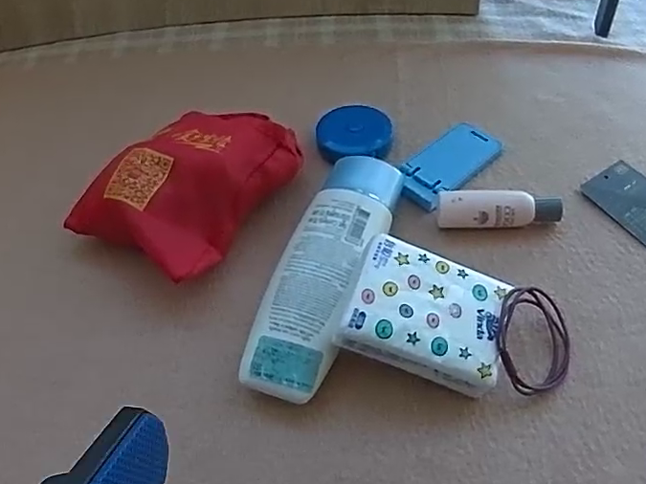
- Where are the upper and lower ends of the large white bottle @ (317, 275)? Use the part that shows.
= (371, 155) and (267, 395)
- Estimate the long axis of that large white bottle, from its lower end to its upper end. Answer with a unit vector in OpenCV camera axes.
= [0.36, -0.79, 0.50]
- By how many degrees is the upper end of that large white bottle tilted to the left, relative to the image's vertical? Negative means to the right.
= -24
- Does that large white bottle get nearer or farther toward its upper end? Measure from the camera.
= Farther.
